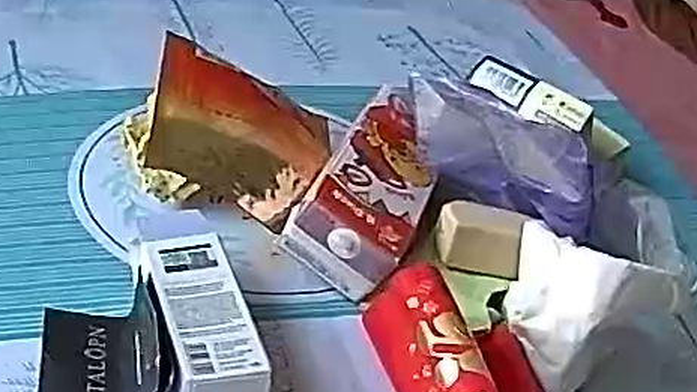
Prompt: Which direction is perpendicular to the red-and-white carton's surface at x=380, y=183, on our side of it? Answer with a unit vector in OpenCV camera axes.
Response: x=0.53, y=-0.62, z=-0.57

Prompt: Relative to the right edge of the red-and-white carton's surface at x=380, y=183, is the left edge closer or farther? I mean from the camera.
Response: closer

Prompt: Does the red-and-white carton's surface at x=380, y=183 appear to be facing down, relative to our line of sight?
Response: no

